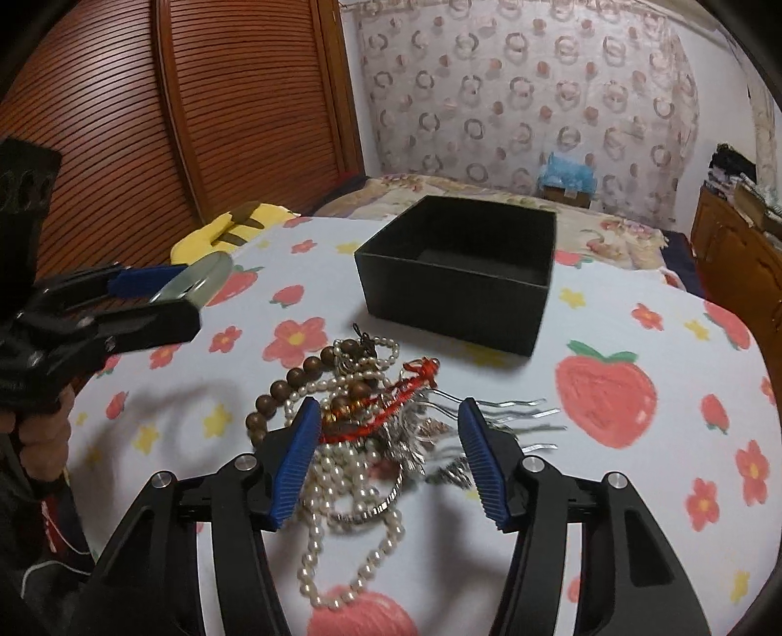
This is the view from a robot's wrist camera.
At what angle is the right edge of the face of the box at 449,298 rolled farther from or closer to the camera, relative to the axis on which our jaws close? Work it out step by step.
Normal (right, down, forward): [-0.47, 0.62, -0.62]
Line between the fingertips: [1.00, 0.00, 0.01]
Result: 28 degrees closer.

